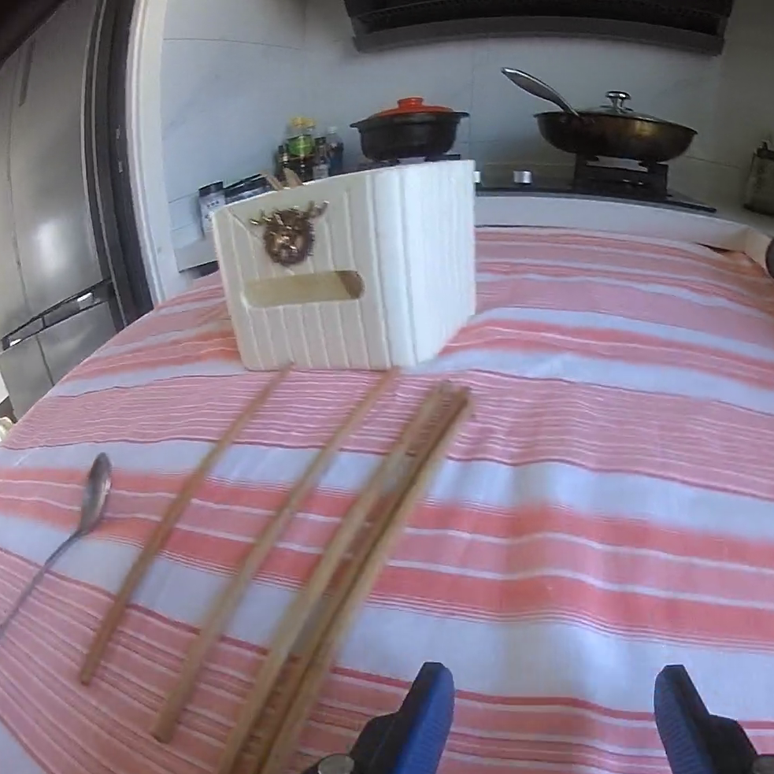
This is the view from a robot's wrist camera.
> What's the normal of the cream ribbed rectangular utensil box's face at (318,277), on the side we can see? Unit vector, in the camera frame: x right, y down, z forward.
[-0.41, 0.49, -0.77]
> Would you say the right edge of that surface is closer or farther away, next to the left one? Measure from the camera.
Closer.
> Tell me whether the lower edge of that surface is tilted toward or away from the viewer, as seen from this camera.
Away.
